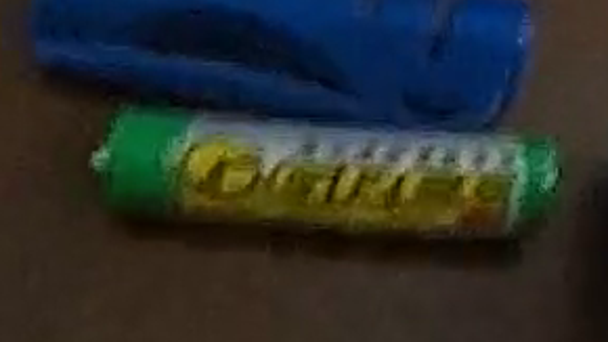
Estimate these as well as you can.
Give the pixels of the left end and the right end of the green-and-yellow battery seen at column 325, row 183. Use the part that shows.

column 91, row 163 and column 559, row 194

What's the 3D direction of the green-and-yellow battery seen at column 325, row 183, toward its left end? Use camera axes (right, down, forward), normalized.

(-1.00, -0.07, 0.04)

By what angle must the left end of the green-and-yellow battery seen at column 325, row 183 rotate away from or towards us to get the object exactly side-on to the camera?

turn it 1 deg towards us

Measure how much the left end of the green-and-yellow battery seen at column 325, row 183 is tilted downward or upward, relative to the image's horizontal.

4 deg upward

